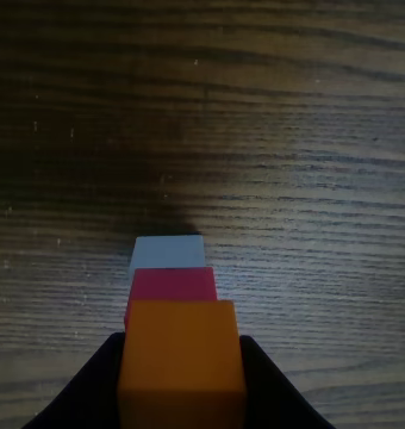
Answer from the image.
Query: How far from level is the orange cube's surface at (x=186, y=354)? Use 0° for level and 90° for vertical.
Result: 70°
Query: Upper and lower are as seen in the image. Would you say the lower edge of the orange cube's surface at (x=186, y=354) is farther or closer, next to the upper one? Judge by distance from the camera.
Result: closer
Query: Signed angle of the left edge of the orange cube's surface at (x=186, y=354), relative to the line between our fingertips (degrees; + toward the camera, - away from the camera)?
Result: 1
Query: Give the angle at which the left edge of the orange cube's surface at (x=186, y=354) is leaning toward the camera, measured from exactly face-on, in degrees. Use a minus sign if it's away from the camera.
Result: 1
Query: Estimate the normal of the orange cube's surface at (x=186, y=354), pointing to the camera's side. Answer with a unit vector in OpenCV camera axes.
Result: x=0.03, y=-0.77, z=-0.63
